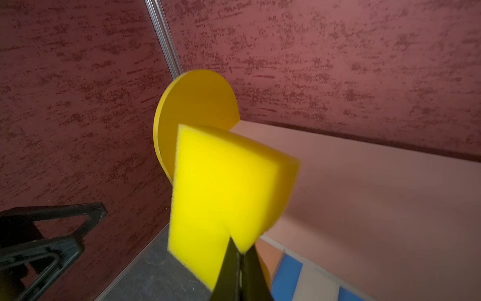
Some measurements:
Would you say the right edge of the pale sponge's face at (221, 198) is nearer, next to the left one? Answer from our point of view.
Yes.

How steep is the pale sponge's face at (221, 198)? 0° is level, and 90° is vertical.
61 deg.

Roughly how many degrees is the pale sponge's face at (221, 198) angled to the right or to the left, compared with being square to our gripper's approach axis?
39 deg left.

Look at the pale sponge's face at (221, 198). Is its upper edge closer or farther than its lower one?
Closer.

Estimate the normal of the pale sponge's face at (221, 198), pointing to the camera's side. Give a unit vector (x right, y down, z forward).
(-0.59, 0.11, -0.80)

